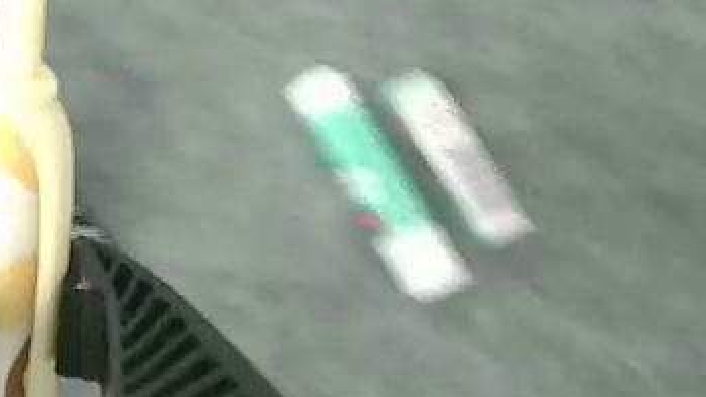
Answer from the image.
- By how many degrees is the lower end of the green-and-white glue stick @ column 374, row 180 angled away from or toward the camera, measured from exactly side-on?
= toward by 3°
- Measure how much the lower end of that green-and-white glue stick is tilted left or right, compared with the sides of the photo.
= right by 30°
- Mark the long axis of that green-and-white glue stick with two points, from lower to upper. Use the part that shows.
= column 441, row 297 and column 310, row 69
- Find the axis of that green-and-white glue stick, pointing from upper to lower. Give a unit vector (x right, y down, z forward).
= (0.47, 0.88, -0.05)
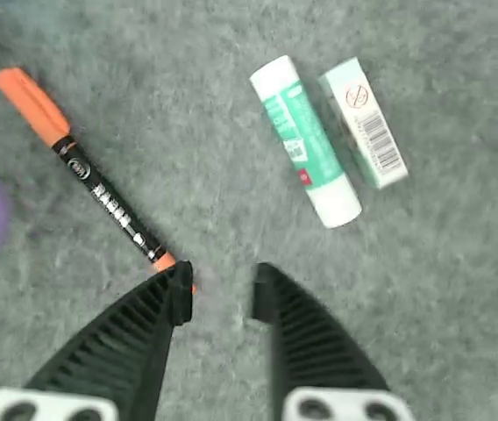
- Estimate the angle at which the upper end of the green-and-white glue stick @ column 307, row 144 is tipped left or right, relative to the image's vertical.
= left by 26°
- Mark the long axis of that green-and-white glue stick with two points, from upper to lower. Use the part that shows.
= column 267, row 63 and column 347, row 223
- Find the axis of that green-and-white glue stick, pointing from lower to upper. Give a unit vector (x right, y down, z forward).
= (-0.47, -0.87, -0.16)
